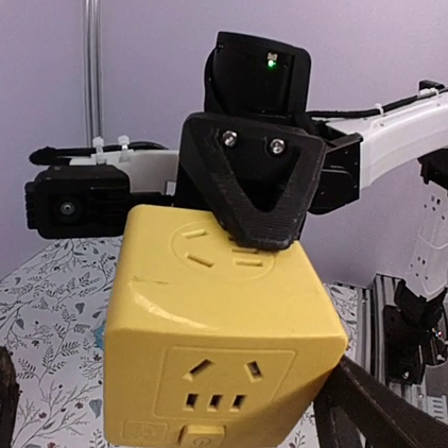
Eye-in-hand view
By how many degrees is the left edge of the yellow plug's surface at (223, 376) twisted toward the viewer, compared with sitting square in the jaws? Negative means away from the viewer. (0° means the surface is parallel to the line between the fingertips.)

-1

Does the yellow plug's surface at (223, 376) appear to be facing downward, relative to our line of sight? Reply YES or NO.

YES

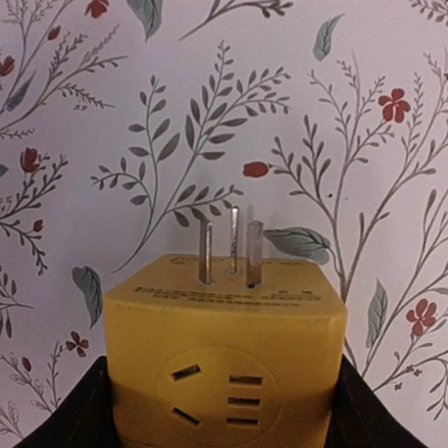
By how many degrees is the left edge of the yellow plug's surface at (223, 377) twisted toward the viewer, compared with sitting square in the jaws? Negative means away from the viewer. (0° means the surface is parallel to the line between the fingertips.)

-6

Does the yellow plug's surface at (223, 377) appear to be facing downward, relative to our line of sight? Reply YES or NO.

YES

